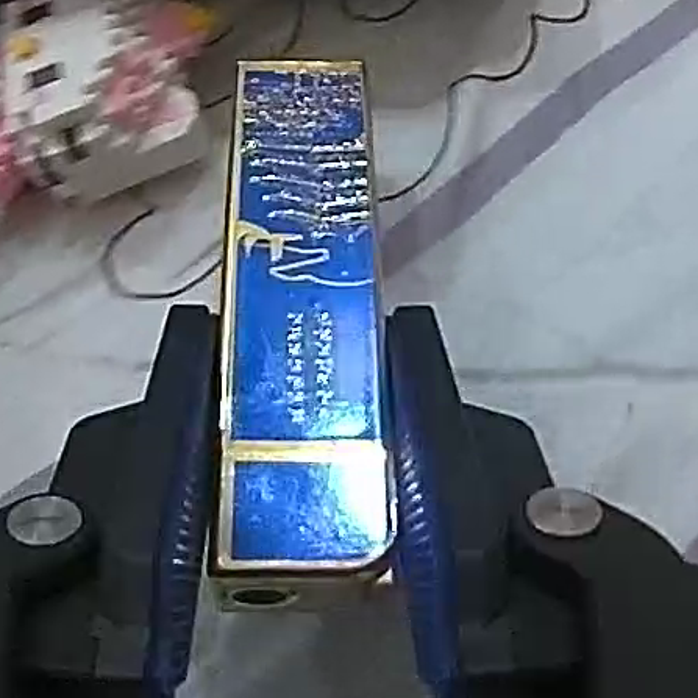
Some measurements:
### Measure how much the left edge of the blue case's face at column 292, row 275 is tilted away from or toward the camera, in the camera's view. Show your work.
Normal (right, down, forward): x=0.08, y=-0.49, z=-0.87
Result: 2° toward

